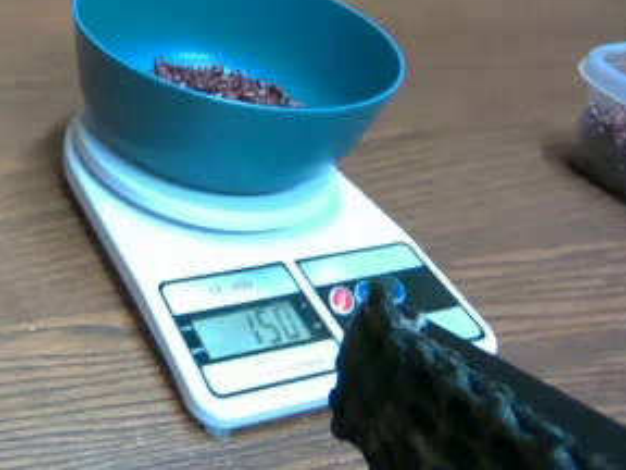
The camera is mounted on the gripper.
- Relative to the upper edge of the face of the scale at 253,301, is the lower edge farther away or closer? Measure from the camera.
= Closer.
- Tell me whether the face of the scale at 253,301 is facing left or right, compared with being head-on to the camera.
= Right.
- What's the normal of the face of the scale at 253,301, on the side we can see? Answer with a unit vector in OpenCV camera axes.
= (0.36, -0.67, -0.64)
